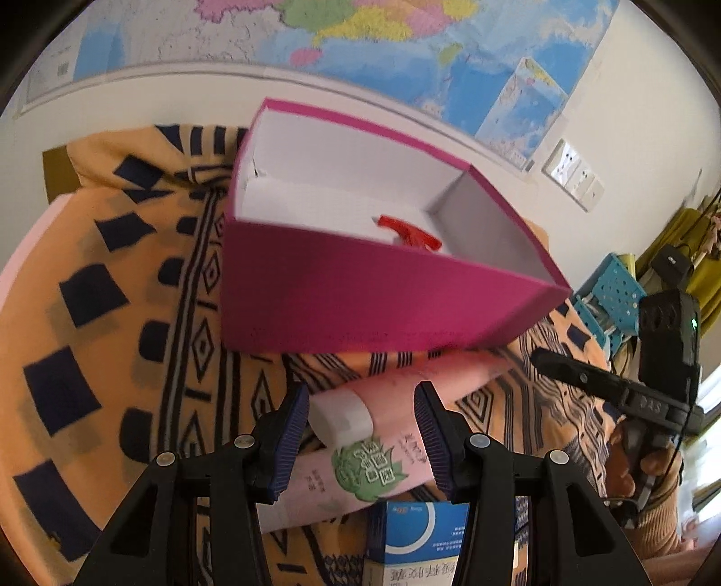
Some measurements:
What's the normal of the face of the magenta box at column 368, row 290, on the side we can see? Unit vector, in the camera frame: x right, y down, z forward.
(0.20, 0.78, -0.59)
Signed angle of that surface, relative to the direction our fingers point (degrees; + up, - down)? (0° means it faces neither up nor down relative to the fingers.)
-42
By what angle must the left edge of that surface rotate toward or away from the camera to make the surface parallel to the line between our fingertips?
turn it away from the camera by 12°
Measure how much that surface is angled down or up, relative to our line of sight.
down by 53°
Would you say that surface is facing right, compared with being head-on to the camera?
yes
